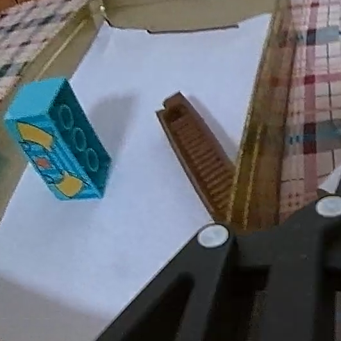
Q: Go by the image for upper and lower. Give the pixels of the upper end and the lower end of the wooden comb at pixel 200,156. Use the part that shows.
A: 171,95 and 233,216
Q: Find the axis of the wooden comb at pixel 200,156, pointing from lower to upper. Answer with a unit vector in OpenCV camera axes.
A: (-0.24, -0.62, 0.75)
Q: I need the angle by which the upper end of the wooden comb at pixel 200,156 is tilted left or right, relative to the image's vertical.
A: left by 27°
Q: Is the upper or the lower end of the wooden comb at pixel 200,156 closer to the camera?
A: the lower end
